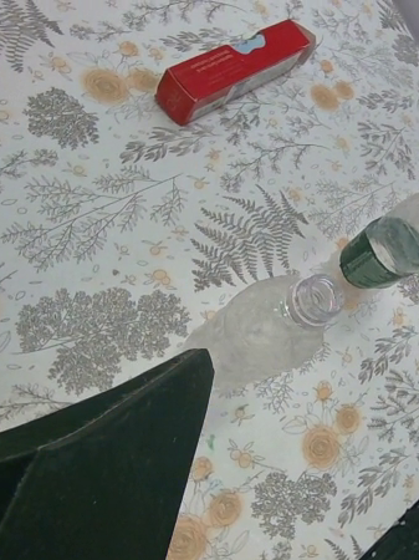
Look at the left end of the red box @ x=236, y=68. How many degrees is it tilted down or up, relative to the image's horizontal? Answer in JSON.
{"direction": "down", "degrees": 26}
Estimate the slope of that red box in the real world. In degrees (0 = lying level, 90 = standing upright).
2°
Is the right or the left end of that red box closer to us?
Left
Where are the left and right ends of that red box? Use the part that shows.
x=159, y=105 and x=312, y=32
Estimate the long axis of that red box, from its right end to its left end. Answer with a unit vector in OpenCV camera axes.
x=-0.71, y=0.58, z=-0.39
